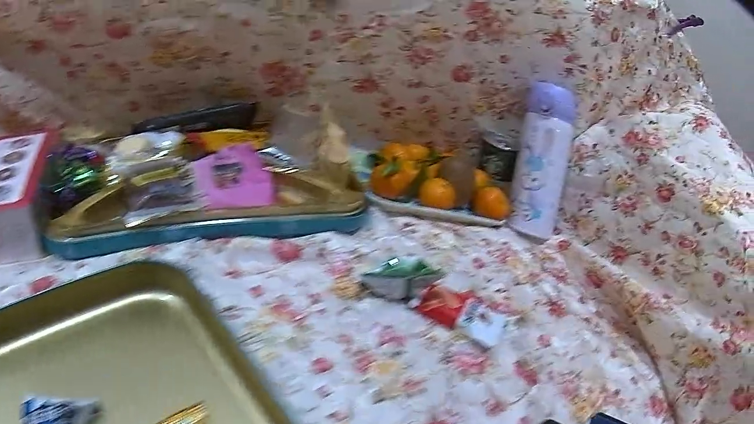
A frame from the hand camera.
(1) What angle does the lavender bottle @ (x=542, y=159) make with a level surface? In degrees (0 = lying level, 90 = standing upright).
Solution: 67 degrees
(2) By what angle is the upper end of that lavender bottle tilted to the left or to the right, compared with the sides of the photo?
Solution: 9 degrees right
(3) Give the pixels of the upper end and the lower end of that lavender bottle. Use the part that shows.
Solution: (x=552, y=82) and (x=528, y=236)
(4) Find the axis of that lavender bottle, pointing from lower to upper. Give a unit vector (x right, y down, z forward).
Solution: x=0.13, y=-0.98, z=-0.17
